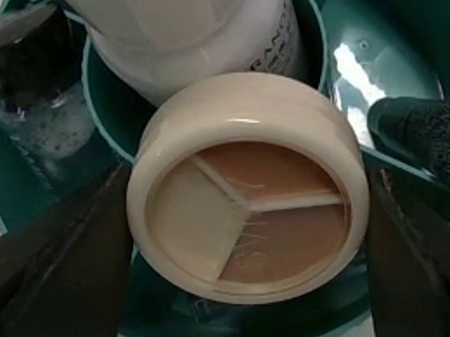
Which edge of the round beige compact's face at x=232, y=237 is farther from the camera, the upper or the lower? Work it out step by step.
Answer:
Normal (right, down, forward): x=-0.04, y=0.44, z=-0.90
Result: the lower edge
